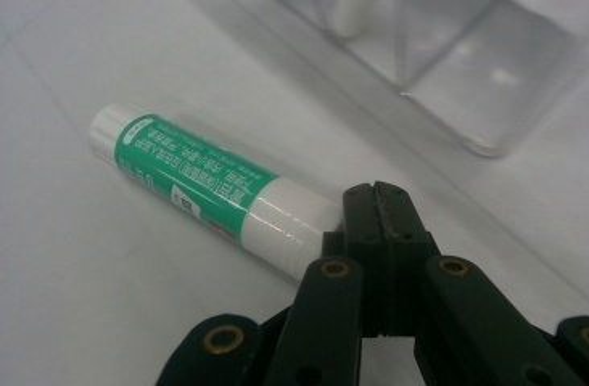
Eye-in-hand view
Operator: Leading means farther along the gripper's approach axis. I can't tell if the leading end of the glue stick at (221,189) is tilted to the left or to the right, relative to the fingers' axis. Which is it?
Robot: Left.
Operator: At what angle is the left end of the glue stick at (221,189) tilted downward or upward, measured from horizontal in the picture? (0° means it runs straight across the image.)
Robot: Up by 29 deg.
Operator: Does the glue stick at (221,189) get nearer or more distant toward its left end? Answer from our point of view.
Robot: More distant.
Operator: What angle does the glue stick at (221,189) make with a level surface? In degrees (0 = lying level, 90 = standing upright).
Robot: 0 deg.
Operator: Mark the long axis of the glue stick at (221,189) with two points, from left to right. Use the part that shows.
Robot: (94,119) and (326,246)
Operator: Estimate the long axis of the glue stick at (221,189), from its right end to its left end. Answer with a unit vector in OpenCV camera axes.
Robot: x=-0.82, y=-0.43, z=0.37
